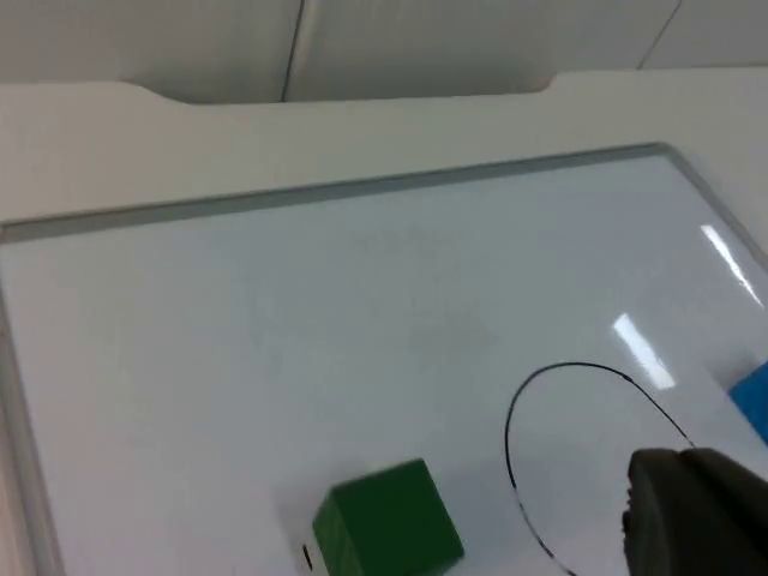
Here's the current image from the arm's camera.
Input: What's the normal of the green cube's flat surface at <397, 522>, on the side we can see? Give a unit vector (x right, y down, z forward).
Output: x=0.22, y=-0.58, z=-0.78
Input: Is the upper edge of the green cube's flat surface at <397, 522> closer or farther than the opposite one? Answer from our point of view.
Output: farther
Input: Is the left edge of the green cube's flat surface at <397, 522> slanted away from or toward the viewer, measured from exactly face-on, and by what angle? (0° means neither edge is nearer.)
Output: 14 deg toward the viewer
